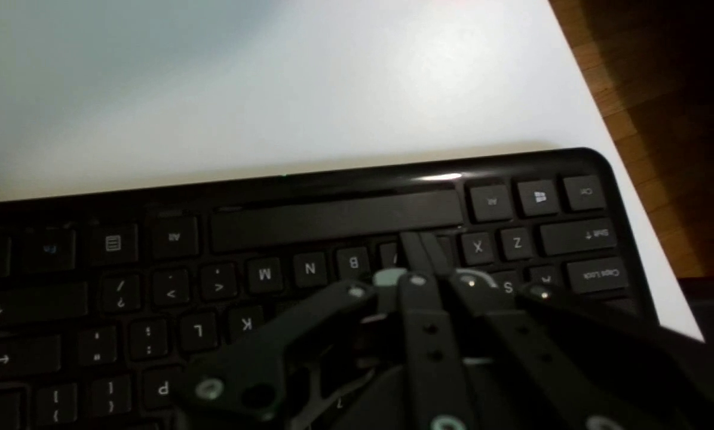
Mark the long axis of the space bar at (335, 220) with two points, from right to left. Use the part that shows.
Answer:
(460, 204) and (210, 235)
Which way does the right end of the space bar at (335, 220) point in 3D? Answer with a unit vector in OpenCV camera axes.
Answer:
[0.98, -0.12, 0.18]
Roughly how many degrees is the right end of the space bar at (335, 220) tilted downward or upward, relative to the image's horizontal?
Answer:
7° up
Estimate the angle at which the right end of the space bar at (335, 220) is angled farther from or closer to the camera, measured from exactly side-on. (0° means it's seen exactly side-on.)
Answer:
8° farther
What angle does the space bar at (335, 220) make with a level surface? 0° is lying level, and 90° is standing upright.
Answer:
0°
